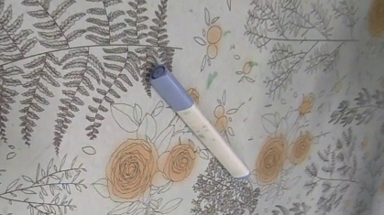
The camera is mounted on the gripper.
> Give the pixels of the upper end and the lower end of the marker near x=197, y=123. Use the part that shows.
x=153, y=69 and x=243, y=178
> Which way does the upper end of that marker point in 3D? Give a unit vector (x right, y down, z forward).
x=-0.47, y=-0.59, z=-0.66
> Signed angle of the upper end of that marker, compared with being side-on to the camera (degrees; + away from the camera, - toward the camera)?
-45
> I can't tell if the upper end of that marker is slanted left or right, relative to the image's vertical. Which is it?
Left.
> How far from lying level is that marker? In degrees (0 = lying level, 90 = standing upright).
0 degrees.
